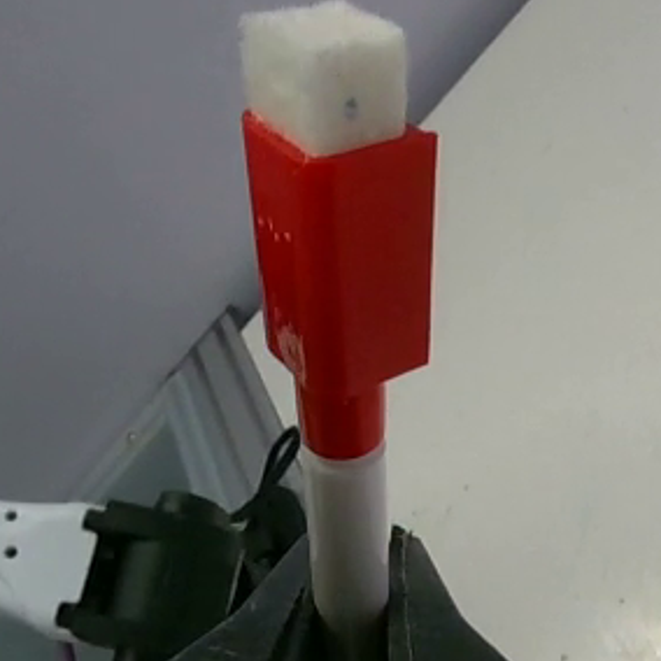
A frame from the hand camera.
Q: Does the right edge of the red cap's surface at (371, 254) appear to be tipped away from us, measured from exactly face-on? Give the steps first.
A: Normal (right, down, forward): (0.45, 0.51, -0.73)
Result: Yep.
